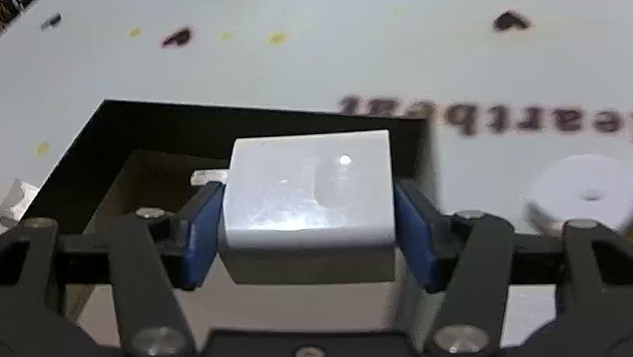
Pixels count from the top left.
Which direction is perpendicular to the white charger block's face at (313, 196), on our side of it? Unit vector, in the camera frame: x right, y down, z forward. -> x=-0.14, y=-0.59, z=-0.80
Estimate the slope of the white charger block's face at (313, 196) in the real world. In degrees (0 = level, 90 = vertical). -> 5°
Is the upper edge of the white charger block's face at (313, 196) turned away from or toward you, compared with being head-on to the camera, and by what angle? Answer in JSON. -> {"direction": "away", "degrees": 34}
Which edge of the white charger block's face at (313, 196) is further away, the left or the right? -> the left edge
